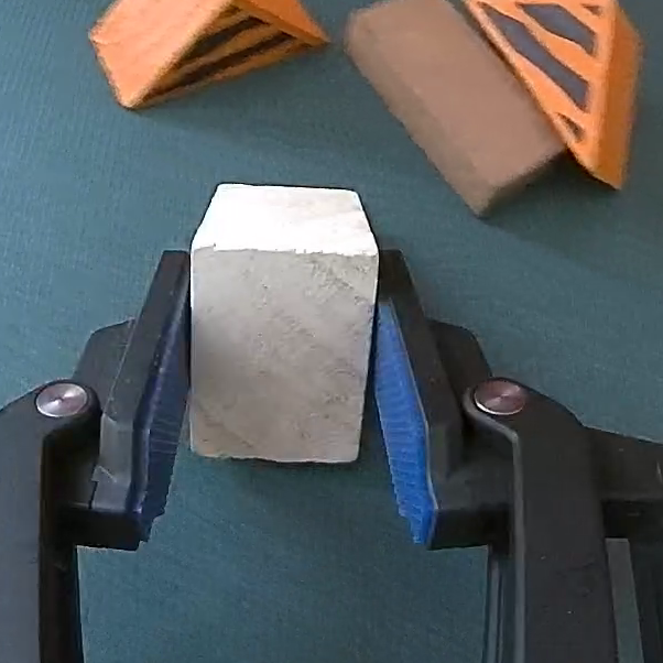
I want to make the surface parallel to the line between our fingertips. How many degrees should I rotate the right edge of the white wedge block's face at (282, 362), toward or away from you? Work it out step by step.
Normal (right, down, forward): [0.03, 0.46, -0.89]
Line between the fingertips: [1.00, -0.01, 0.08]
Result: turn it 2 degrees away from me

